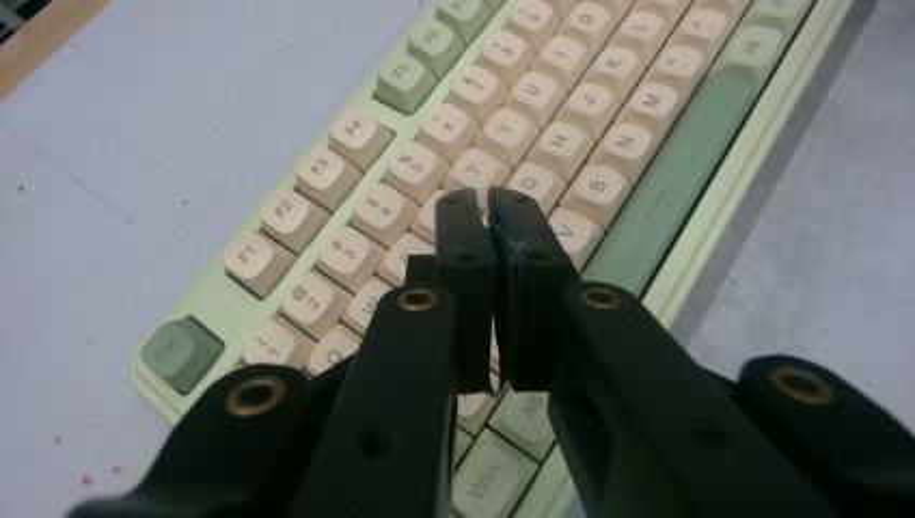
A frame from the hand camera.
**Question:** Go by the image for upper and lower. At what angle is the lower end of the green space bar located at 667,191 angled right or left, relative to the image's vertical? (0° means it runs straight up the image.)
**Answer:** 33 deg left

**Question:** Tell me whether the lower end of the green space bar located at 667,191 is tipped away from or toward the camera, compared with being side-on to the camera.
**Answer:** Toward

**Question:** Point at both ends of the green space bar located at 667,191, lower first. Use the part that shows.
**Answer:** 604,289 and 741,76

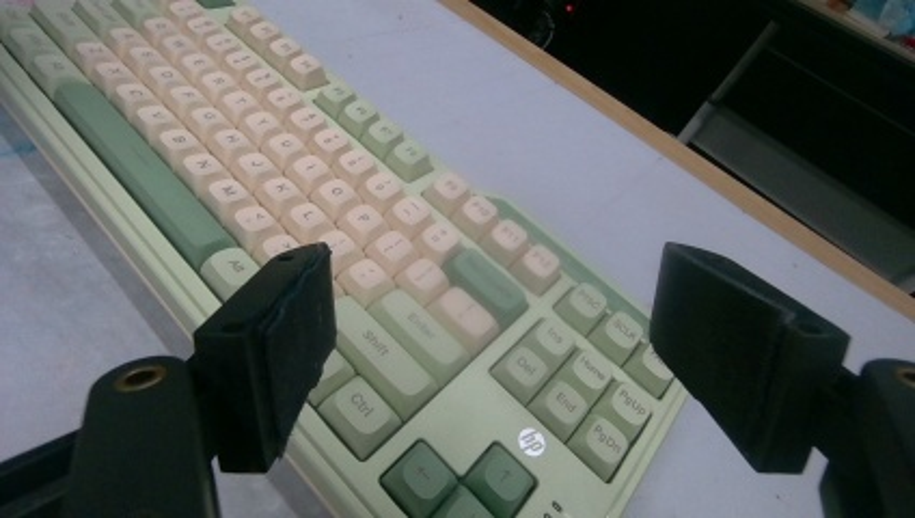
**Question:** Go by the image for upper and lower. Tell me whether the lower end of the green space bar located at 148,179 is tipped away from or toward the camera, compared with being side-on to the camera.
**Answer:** Toward

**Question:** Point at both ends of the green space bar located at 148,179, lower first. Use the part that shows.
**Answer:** 216,257 and 65,85

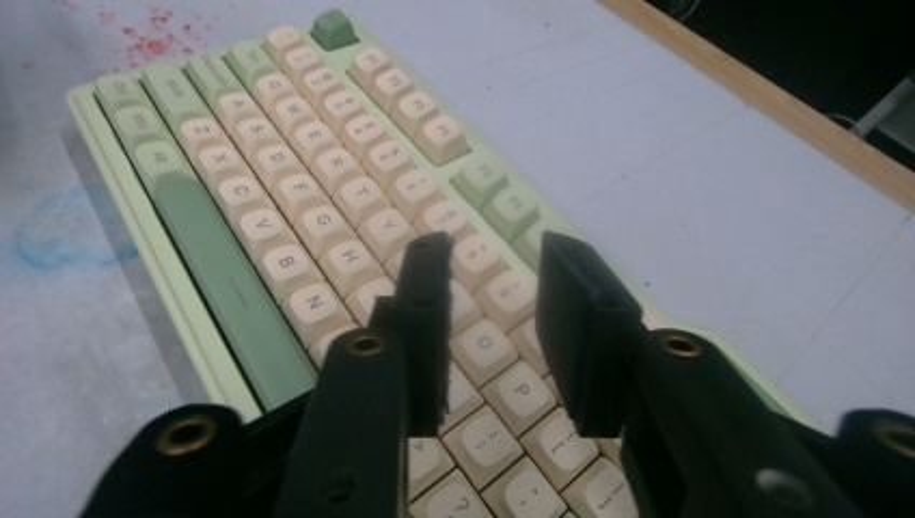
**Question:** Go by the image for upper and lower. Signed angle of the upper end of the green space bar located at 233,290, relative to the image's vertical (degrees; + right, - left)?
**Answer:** -29

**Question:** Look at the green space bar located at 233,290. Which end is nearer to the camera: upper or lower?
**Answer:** Lower

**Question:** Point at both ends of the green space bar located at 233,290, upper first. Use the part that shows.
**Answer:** 169,174 and 293,398

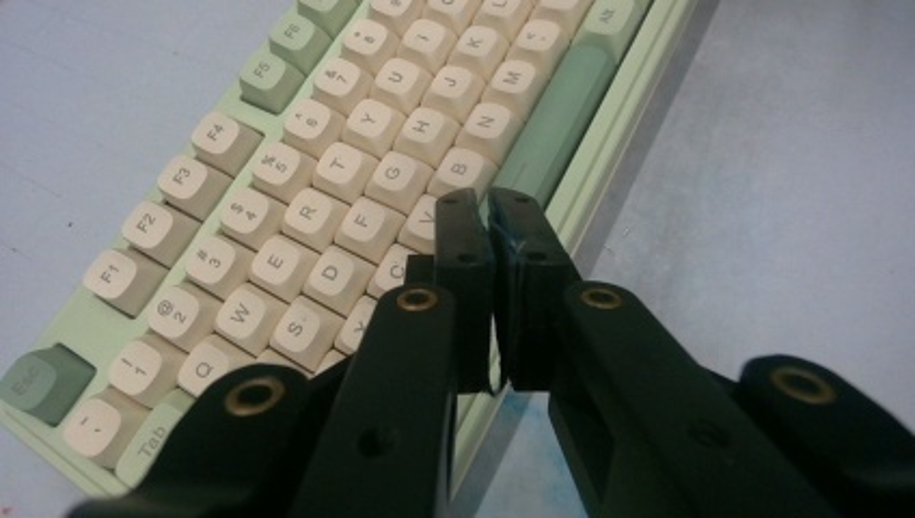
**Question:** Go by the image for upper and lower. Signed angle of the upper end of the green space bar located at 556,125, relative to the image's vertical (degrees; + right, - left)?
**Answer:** 27

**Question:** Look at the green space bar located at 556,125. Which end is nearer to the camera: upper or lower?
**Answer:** Lower

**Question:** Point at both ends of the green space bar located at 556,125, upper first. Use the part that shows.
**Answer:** 596,47 and 520,195

